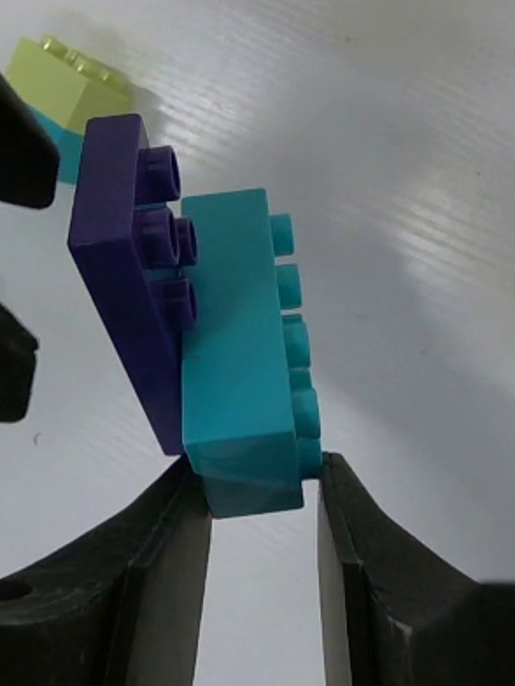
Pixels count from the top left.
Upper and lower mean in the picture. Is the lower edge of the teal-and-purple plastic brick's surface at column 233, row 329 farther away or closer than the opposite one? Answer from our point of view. Closer
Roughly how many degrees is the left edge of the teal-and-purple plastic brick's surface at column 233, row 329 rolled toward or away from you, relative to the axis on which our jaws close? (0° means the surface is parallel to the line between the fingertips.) Away from me by 1 deg
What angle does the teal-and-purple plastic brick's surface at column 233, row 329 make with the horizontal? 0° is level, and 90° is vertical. 46 deg
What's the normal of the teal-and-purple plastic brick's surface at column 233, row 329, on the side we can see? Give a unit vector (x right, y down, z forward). [-0.07, -0.62, -0.78]
